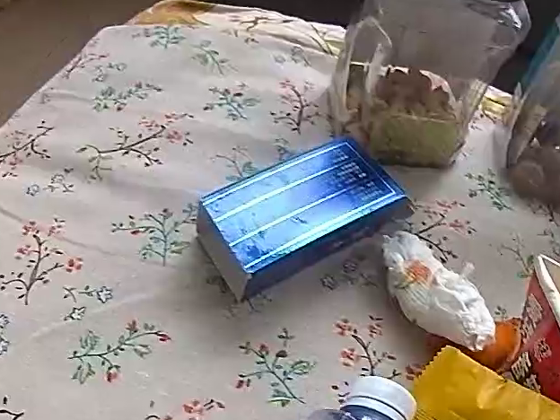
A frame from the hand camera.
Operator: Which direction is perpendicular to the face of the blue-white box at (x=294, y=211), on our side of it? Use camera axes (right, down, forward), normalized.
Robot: [0.14, -0.65, -0.75]
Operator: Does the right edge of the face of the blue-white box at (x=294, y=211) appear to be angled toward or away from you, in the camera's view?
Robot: away from me
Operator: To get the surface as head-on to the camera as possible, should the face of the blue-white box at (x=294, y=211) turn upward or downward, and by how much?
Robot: turn it downward by 41°
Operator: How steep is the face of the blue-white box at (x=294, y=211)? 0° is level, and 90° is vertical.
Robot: 2°
